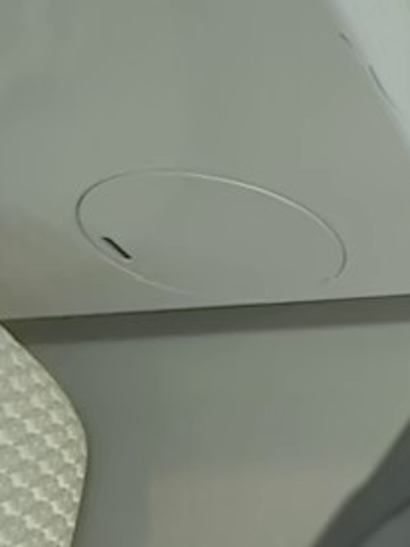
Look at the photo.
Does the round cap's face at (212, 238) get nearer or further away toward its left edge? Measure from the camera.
further away

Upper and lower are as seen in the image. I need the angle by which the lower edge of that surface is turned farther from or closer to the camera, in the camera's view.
farther from the camera by 59 deg

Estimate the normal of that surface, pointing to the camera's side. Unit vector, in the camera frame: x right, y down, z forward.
(-0.21, 0.85, -0.48)

